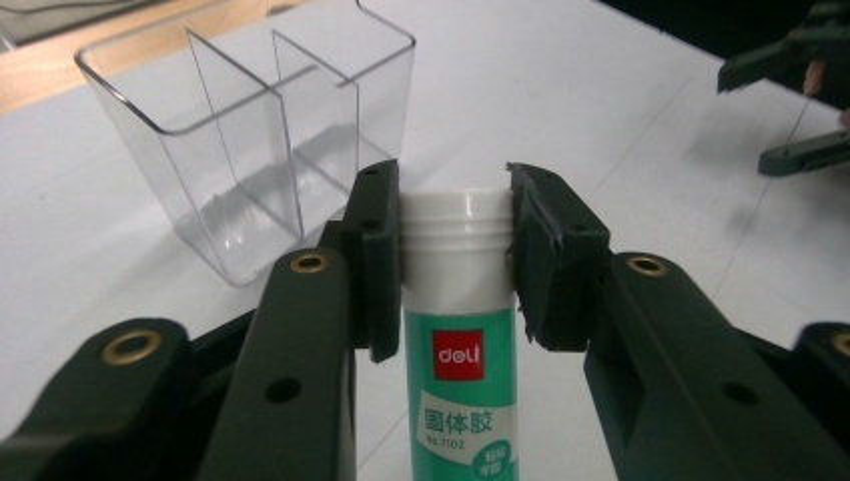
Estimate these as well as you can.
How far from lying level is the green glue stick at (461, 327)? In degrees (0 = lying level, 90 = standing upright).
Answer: 36 degrees
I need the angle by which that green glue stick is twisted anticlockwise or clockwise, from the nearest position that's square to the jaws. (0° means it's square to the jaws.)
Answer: 3 degrees anticlockwise
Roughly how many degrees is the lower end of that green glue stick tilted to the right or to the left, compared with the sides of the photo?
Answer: 3 degrees to the right
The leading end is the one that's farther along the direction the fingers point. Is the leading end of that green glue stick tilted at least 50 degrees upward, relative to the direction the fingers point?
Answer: Yes
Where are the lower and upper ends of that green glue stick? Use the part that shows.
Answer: (468, 480) and (454, 191)
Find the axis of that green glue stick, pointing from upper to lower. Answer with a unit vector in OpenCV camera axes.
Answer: (0.05, 1.00, 0.03)
